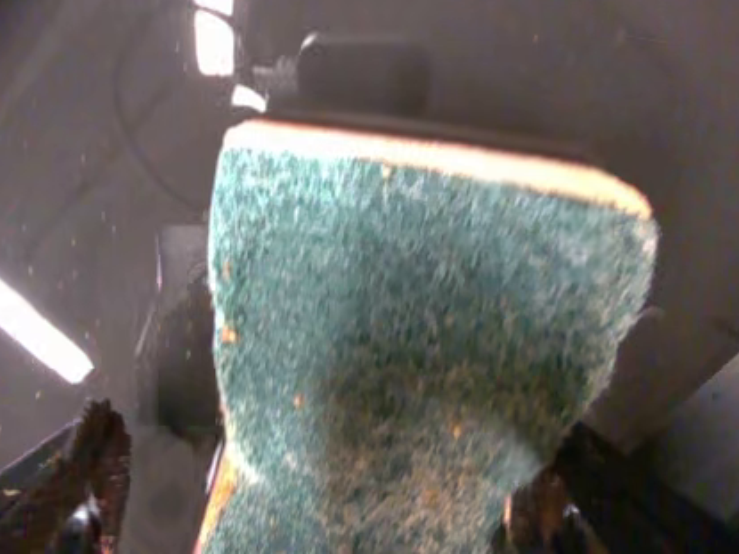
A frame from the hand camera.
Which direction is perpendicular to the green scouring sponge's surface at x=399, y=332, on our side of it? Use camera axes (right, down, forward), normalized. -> x=-0.03, y=0.34, z=-0.94
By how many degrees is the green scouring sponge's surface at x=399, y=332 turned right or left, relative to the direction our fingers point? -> Left by 6 degrees
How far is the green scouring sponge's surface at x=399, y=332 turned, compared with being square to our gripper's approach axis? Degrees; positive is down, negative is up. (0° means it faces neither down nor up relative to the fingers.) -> -10
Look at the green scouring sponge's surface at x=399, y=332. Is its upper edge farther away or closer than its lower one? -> Closer
